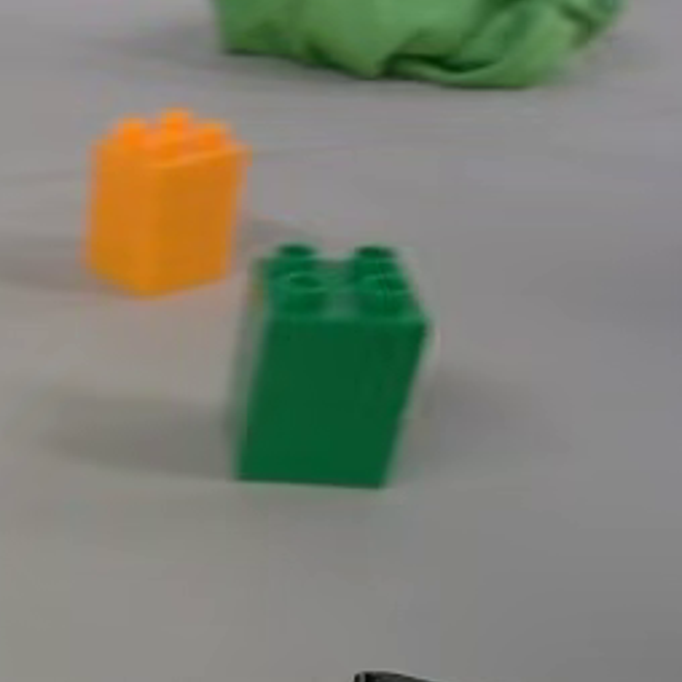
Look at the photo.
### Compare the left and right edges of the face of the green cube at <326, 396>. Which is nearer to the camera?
Left.

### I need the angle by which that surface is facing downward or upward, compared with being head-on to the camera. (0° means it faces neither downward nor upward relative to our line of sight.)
17 degrees down.

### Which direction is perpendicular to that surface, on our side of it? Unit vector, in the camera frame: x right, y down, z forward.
(0.18, 0.24, -0.95)

